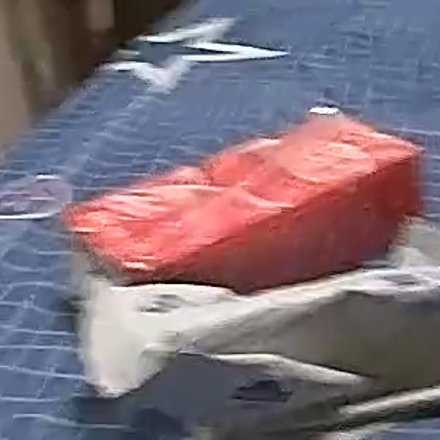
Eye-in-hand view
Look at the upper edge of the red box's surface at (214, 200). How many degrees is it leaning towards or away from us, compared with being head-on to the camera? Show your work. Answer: Normal (right, down, forward): (-0.08, -0.84, -0.54)
Result: Away by 59°.
